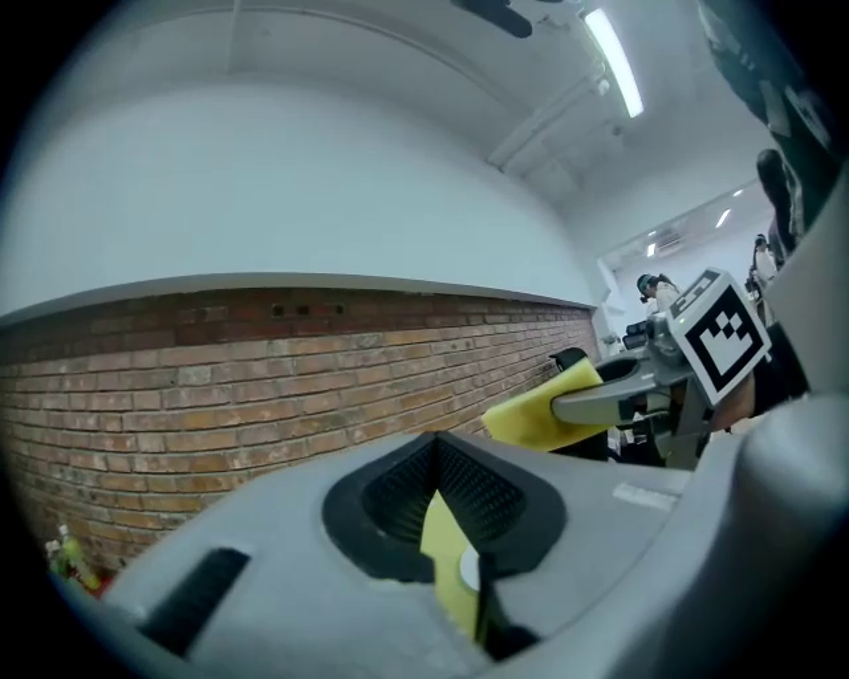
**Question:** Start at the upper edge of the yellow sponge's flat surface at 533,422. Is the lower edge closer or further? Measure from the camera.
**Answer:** Further.

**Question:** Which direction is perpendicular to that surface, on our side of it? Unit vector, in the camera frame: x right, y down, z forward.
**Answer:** x=-0.36, y=0.12, z=-0.92

